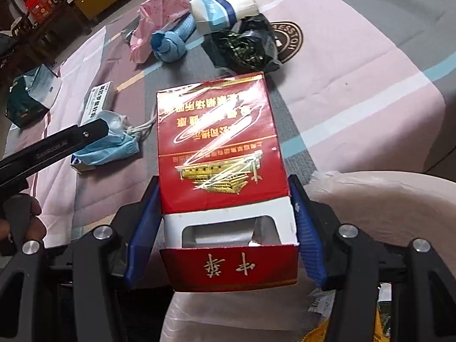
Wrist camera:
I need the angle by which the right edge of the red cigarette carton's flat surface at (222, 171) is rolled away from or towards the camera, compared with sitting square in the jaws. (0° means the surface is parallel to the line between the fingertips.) towards the camera by 9 degrees
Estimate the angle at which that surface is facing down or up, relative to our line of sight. up by 13 degrees
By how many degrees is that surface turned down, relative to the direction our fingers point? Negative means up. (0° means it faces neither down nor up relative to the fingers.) -40
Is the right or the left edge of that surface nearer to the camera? the right edge
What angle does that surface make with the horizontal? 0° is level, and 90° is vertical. 17 degrees
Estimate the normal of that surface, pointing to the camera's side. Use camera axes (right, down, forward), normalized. [-0.16, -0.23, -0.96]
